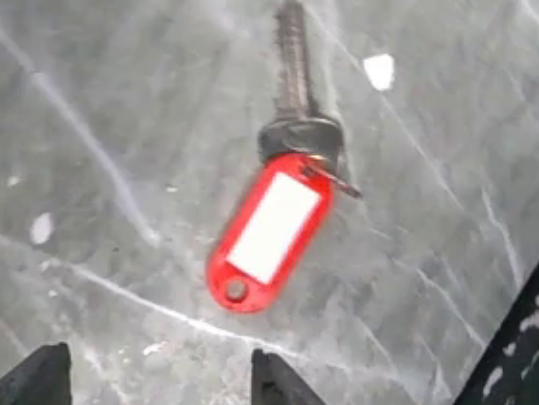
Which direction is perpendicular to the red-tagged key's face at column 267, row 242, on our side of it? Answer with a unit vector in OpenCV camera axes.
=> (0.15, 0.08, -0.99)
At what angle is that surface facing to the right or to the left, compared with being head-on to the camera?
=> To the right by 8 degrees
